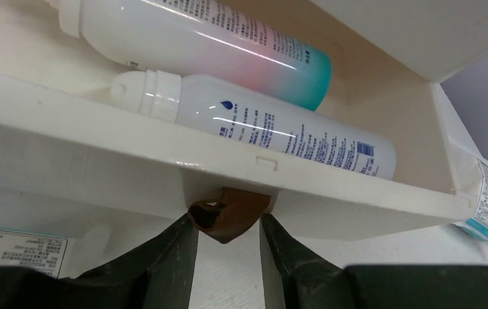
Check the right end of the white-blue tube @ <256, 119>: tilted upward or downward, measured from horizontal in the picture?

Down.

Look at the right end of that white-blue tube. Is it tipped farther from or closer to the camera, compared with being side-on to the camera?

Farther.

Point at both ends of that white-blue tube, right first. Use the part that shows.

<398, 162> and <113, 77>

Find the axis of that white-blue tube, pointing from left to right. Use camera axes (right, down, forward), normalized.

[0.93, 0.23, 0.30]

